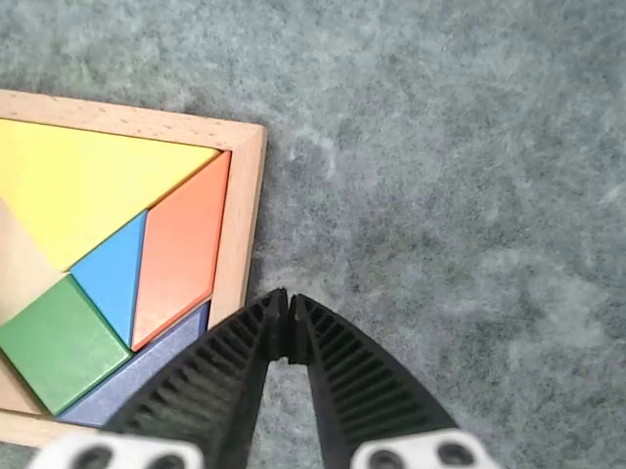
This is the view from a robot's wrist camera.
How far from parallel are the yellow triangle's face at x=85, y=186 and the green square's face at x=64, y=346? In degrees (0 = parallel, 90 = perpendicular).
1°
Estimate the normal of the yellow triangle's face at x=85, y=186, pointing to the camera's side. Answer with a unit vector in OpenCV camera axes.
x=-0.05, y=0.02, z=-1.00
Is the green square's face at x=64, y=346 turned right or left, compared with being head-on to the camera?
left
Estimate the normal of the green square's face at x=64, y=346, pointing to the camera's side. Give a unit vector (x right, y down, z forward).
x=-0.08, y=0.04, z=-1.00
